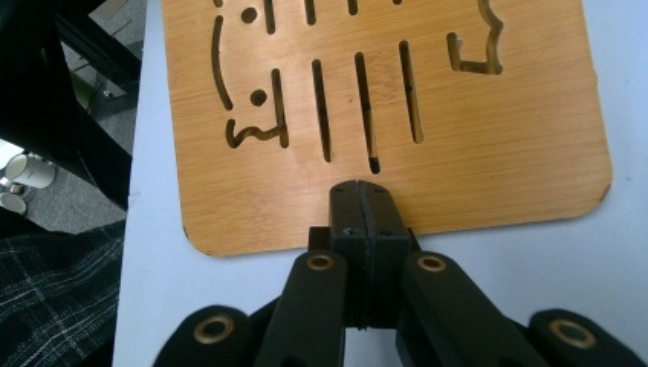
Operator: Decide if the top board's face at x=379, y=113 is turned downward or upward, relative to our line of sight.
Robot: Upward.
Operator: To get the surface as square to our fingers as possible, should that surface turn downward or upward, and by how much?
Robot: Turn it downward by 33°.
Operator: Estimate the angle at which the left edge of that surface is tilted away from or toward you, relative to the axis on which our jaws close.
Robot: Away from me by 12°.
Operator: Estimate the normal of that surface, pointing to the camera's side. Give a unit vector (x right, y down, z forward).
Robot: x=-0.20, y=-0.26, z=-0.94
